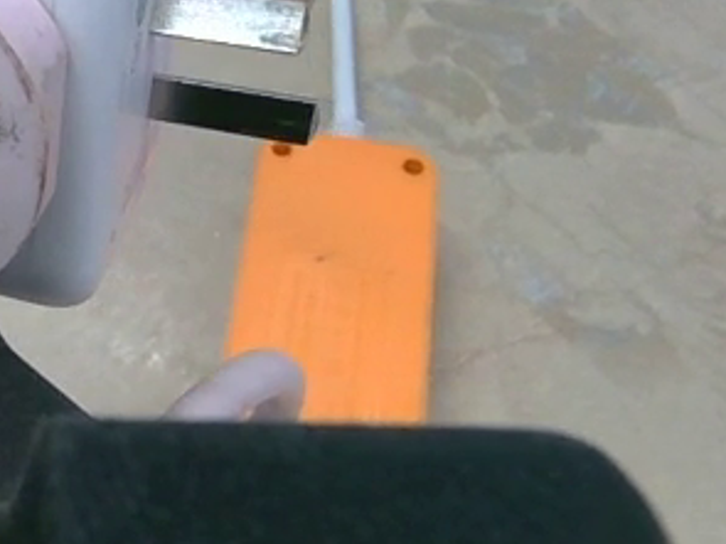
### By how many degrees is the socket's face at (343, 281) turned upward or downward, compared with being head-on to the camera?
Up by 30 degrees.

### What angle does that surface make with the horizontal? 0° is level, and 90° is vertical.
2 degrees.

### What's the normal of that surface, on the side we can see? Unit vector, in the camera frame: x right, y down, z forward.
(0.11, -0.50, -0.86)

